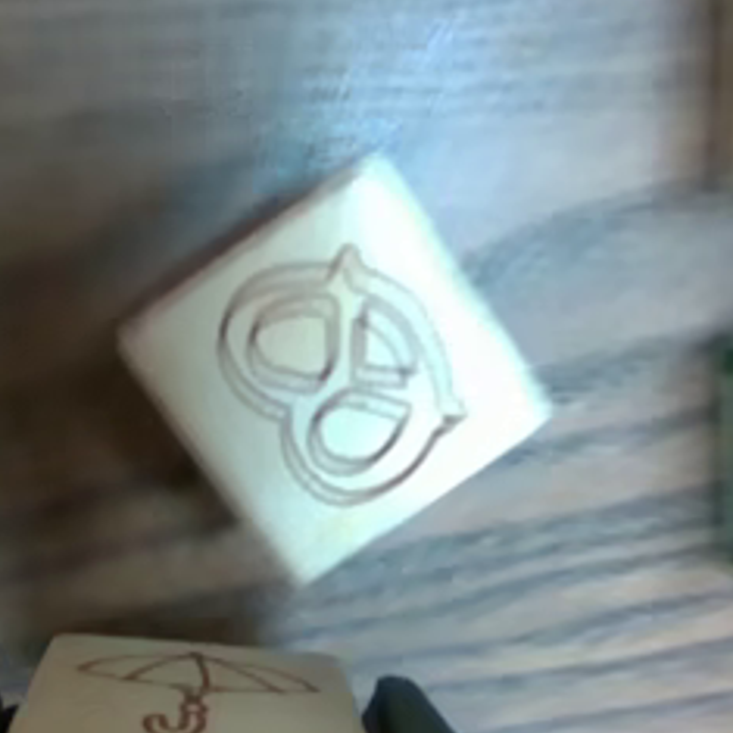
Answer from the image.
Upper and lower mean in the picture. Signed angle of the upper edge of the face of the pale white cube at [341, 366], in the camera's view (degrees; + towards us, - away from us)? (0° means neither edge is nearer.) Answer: 6
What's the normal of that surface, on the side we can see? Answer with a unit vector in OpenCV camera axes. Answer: [0.17, 0.10, -0.98]
